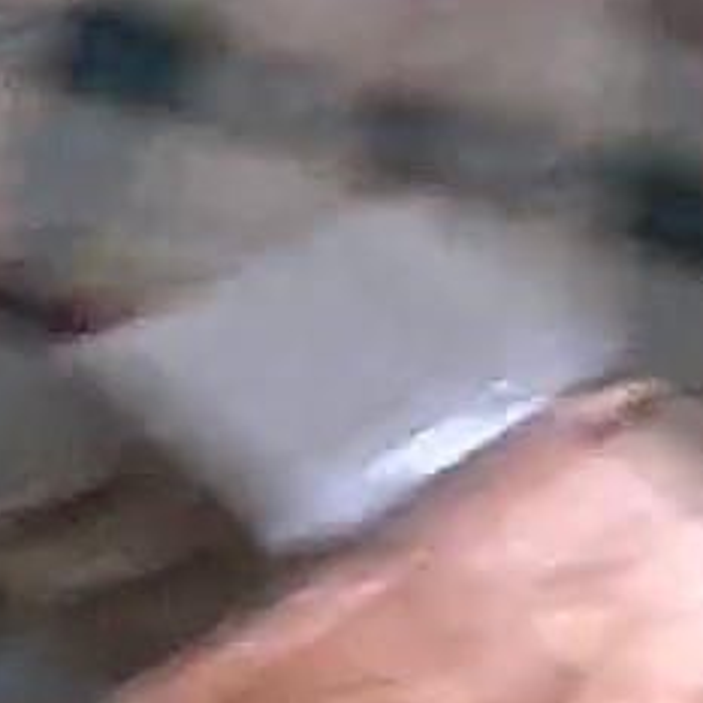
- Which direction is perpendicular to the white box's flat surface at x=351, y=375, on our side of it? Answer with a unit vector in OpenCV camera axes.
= (0.17, -0.72, -0.68)
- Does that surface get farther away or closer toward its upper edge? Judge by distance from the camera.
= farther away
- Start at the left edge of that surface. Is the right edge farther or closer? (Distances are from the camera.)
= farther
